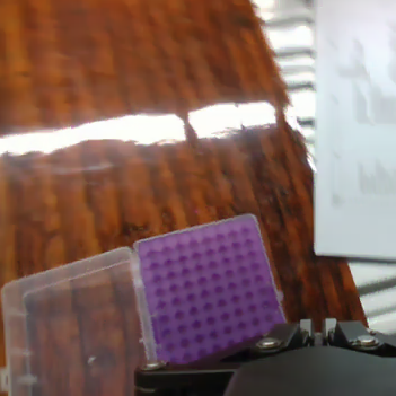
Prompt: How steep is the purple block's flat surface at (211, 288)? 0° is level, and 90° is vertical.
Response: 0 degrees

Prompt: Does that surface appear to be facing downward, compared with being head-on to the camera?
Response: no

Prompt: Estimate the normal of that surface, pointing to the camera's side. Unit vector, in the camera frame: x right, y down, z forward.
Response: x=-0.07, y=-0.45, z=-0.89

